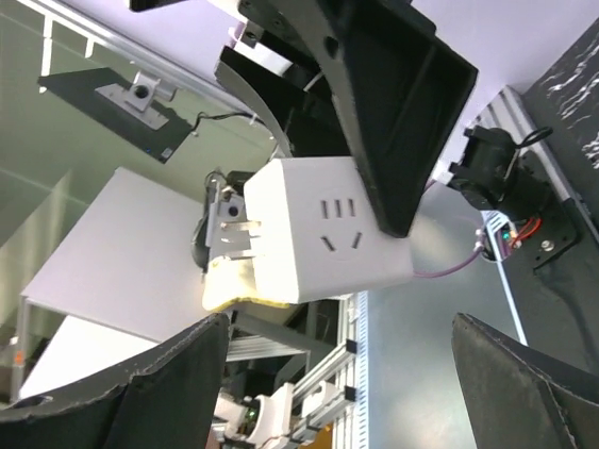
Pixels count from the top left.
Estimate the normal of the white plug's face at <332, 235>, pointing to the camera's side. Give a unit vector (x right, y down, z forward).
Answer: [0.33, -0.11, -0.94]
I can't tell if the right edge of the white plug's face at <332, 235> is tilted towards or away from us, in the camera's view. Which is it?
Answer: Away
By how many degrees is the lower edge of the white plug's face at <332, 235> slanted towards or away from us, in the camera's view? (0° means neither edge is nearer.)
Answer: 5 degrees towards
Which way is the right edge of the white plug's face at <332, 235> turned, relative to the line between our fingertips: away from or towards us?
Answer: Away
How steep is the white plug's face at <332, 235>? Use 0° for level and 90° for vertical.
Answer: 88 degrees
